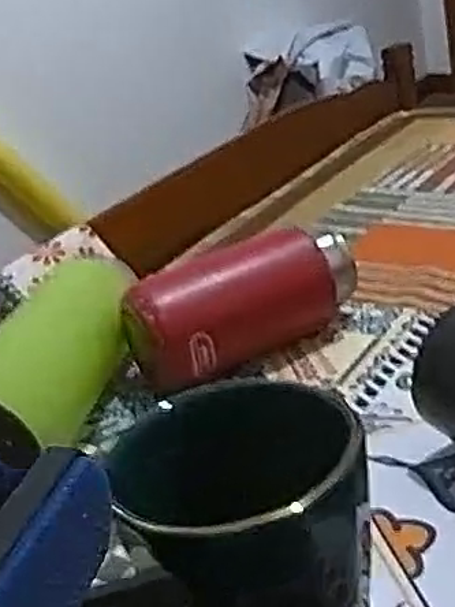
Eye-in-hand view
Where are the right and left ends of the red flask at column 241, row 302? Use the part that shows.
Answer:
column 353, row 258 and column 130, row 346
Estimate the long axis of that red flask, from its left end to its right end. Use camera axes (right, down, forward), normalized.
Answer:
(0.87, -0.34, 0.35)
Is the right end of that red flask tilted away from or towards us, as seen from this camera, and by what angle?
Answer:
Away from us by 22 deg
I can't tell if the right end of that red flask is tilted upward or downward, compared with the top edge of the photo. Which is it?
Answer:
Upward
